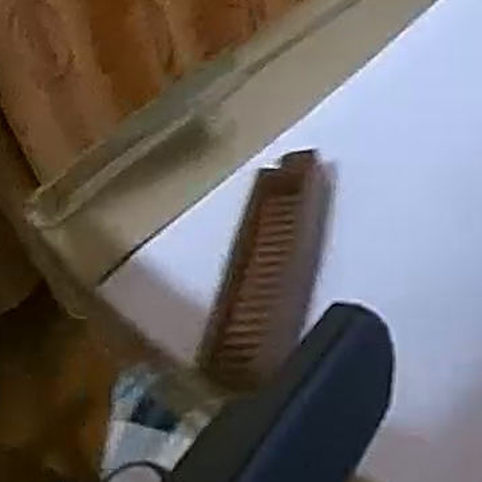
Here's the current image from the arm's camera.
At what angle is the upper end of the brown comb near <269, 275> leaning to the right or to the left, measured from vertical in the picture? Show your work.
Ends: upper <314, 151>; lower <230, 399>
Result: 19 degrees to the right
